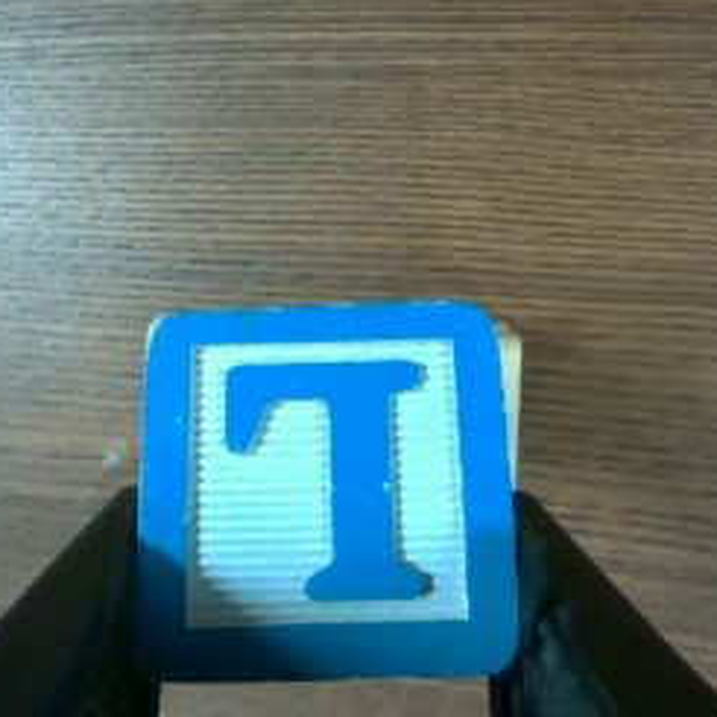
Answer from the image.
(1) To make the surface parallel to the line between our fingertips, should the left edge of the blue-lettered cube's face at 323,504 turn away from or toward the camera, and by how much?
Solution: turn it 2° toward the camera
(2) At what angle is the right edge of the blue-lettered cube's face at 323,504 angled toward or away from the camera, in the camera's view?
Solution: 2° toward
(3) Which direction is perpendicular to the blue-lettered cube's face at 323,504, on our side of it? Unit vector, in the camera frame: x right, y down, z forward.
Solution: (0.00, -0.09, -1.00)
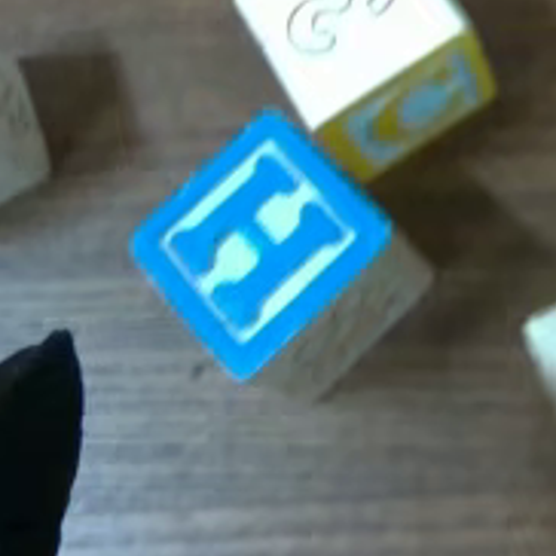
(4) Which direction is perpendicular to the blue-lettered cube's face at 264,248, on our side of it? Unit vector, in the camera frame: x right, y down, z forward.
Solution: (-0.33, -0.23, -0.92)
